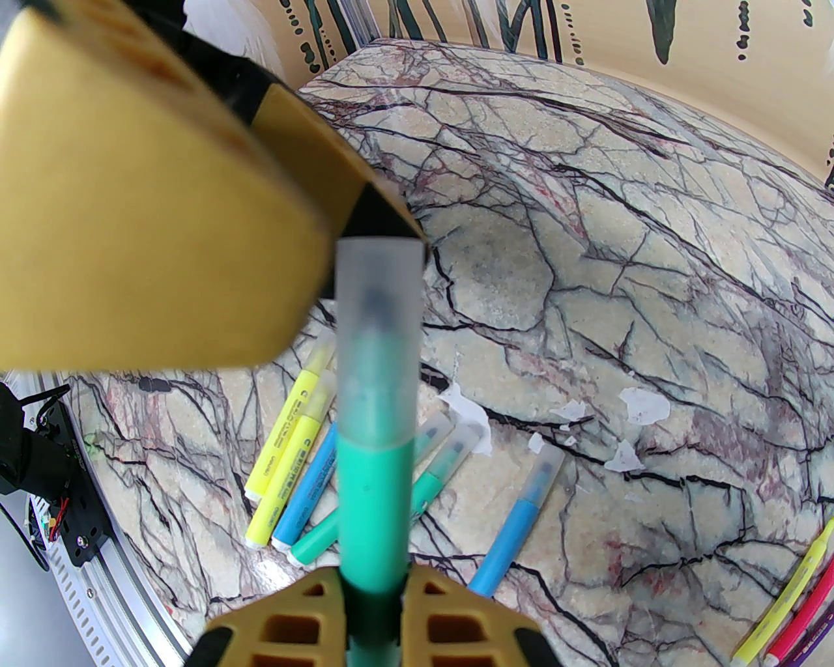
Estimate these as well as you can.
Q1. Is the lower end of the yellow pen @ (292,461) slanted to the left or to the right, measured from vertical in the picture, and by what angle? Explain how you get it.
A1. Ends: lower (252,548); upper (332,372)
Result: 24° to the left.

